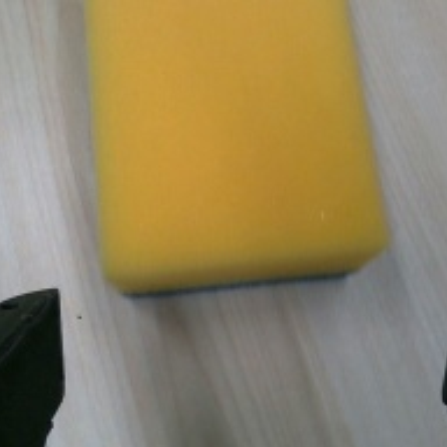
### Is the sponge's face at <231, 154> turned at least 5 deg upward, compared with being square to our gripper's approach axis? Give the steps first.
Normal (right, down, forward): [0.04, -0.28, -0.96]
Fingers: [-0.04, -0.19, 0.98]
Result: Yes

